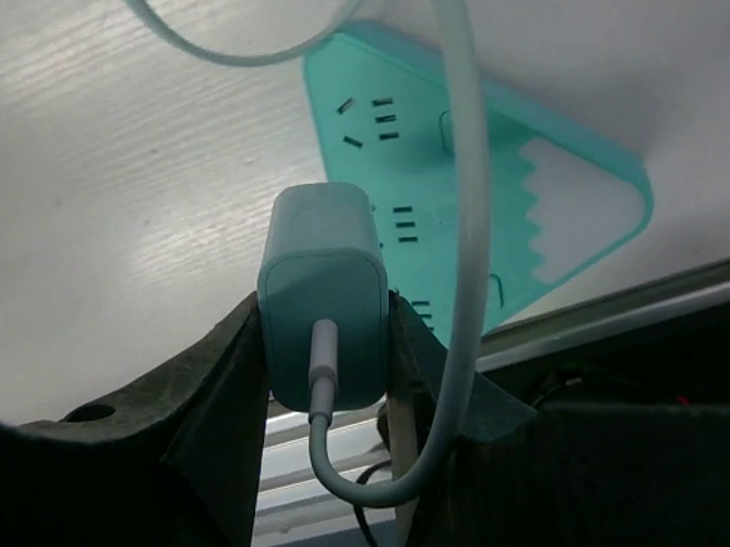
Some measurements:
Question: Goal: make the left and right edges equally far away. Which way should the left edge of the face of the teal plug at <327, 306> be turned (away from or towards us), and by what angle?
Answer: turn it 2 deg away from us

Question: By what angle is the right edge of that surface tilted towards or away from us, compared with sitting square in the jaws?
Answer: 4 deg away from us

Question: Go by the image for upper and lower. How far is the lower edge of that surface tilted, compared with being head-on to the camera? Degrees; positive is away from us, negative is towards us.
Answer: 23

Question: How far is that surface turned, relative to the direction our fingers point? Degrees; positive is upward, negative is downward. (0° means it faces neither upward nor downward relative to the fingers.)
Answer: 34

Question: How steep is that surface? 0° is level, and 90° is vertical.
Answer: 13 deg

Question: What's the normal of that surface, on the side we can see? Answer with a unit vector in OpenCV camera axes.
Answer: x=0.09, y=0.34, z=-0.94

